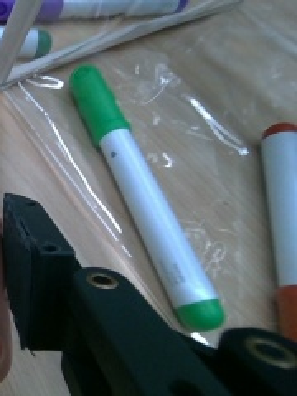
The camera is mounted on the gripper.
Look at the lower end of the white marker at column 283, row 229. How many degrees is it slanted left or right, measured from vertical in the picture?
Right by 3 degrees
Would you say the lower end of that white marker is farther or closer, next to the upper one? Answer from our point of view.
Closer
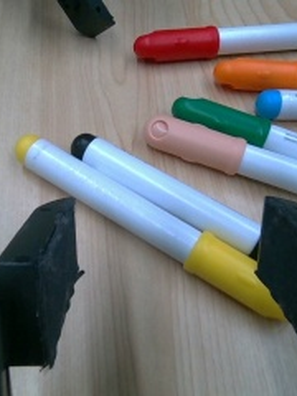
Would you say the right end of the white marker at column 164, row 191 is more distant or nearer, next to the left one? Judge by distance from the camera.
Nearer
